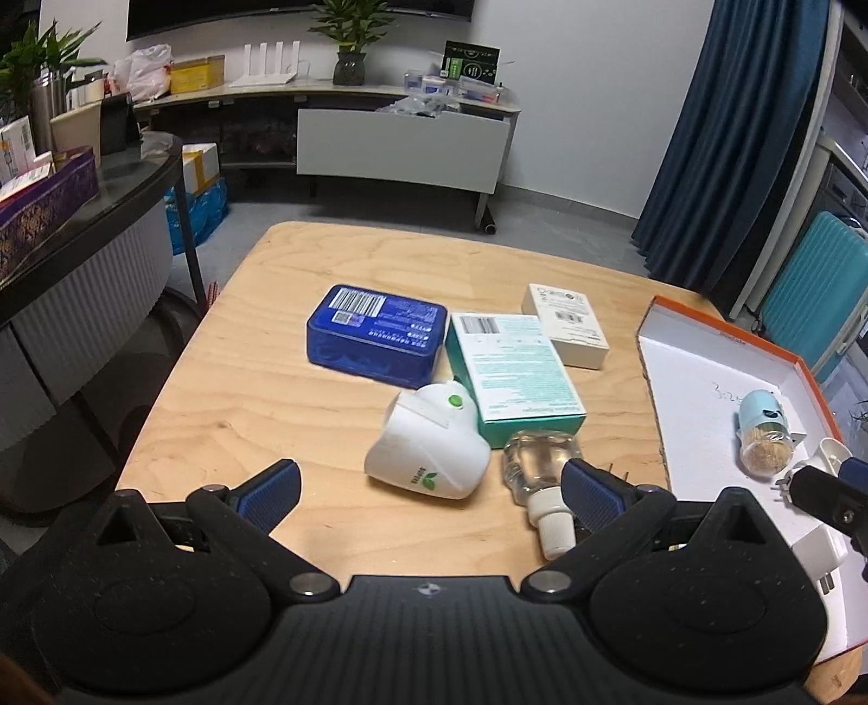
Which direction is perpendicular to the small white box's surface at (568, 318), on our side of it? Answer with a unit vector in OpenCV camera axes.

[0.16, -0.72, -0.68]

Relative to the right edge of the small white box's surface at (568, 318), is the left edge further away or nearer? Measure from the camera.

Nearer.

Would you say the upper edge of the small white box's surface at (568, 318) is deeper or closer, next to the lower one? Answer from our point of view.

Deeper.

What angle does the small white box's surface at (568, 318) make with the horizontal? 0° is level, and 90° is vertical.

1 degree.

